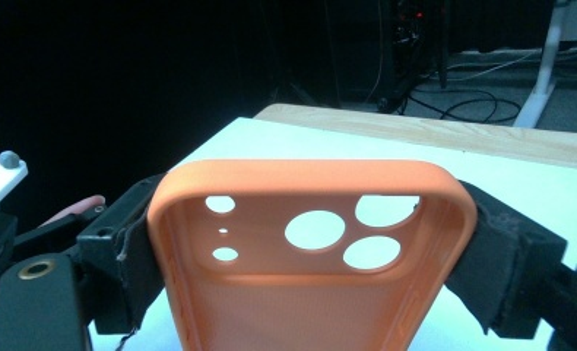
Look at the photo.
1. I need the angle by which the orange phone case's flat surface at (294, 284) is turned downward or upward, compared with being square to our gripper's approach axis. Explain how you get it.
Normal (right, down, forward): [0.05, 0.47, -0.88]
Fingers: [-0.07, -0.30, 0.95]
Result: 11 degrees downward.
